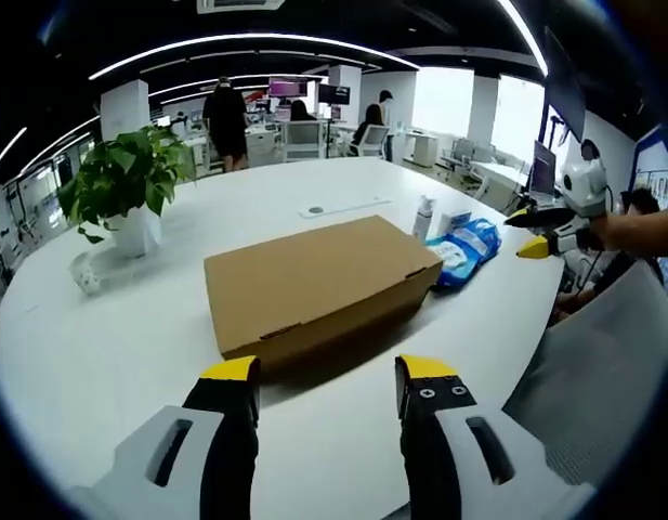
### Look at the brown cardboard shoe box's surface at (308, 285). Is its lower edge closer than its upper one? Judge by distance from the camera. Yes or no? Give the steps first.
Normal (right, down, forward): x=0.05, y=-0.79, z=-0.61
Result: yes

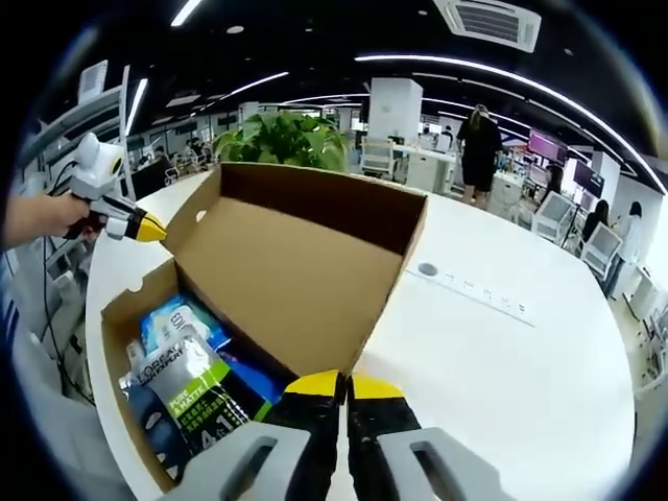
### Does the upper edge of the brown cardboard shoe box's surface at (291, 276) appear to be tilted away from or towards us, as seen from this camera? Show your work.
Normal (right, down, forward): x=-0.24, y=-0.53, z=-0.82
Result: away

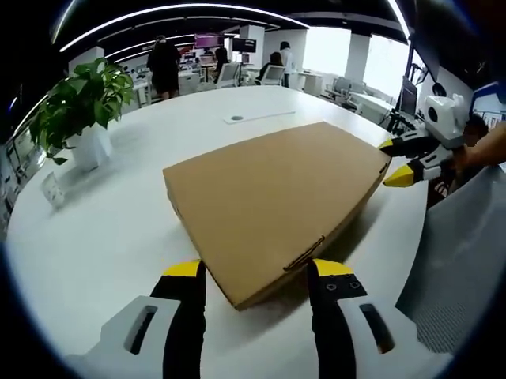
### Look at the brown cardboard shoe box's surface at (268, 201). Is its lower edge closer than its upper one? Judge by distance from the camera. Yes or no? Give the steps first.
Normal (right, down, forward): x=0.03, y=-0.70, z=-0.72
Result: yes

